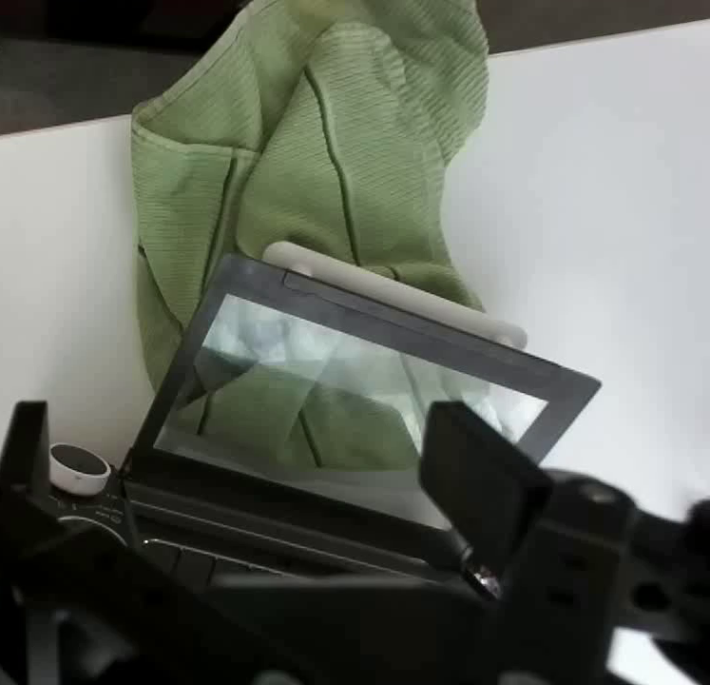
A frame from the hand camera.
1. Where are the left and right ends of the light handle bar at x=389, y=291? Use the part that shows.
x=265, y=247 and x=528, y=341
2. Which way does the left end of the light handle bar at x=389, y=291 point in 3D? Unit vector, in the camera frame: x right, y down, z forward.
[-0.81, -0.29, -0.50]
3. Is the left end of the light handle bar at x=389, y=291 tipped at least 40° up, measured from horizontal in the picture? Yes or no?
No
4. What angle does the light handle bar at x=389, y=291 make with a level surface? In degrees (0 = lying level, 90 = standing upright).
2°
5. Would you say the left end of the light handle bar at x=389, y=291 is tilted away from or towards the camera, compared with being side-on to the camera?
Towards the camera
